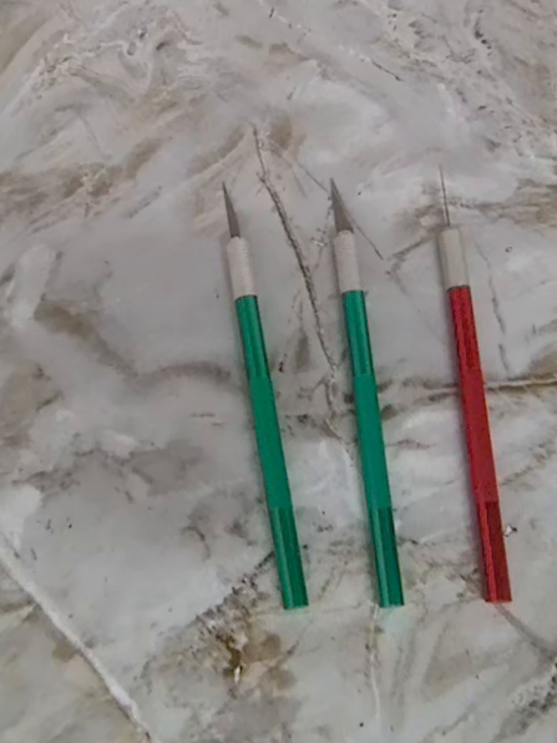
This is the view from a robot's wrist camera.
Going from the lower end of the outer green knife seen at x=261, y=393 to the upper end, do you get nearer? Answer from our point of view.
no
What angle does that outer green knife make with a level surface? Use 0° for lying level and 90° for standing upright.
1°
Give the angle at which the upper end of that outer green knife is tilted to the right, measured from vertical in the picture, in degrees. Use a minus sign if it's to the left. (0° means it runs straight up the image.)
-9
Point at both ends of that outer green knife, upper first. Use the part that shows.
x=226, y=187 and x=296, y=609
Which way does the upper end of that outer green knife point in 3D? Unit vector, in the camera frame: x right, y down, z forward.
x=-0.17, y=-0.94, z=0.30
